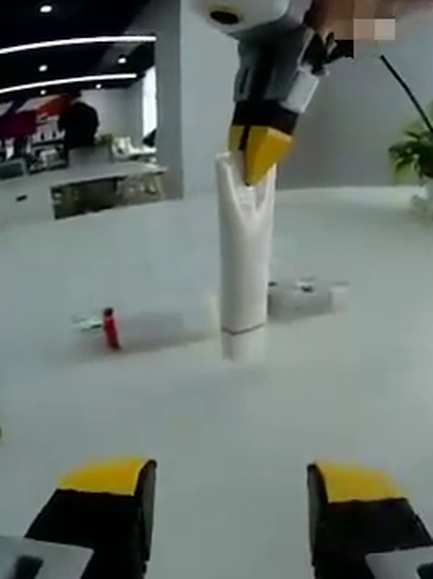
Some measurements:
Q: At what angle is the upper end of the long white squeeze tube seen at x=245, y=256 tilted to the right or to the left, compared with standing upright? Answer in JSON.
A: {"direction": "none", "degrees": 0}
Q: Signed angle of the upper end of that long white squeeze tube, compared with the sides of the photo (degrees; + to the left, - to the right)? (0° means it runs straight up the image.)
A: 0
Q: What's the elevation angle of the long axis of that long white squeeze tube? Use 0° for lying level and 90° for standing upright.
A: 90 degrees
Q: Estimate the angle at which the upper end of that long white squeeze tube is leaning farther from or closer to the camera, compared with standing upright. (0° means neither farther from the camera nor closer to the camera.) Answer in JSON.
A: {"direction": "none", "degrees": 0}
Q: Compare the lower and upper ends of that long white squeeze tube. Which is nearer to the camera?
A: upper
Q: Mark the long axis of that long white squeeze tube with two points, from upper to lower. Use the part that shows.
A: x=245, y=152 and x=244, y=360
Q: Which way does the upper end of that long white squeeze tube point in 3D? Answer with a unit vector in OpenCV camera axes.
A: x=-0.03, y=-0.91, z=-0.42
